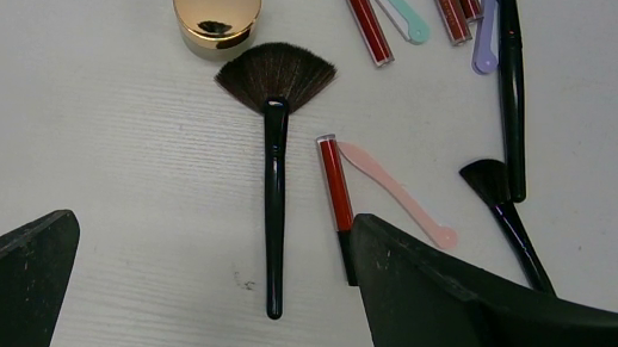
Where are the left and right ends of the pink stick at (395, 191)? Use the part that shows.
(342, 138) and (453, 248)

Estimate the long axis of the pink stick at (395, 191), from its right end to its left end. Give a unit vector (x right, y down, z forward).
[-0.70, -0.71, -0.06]

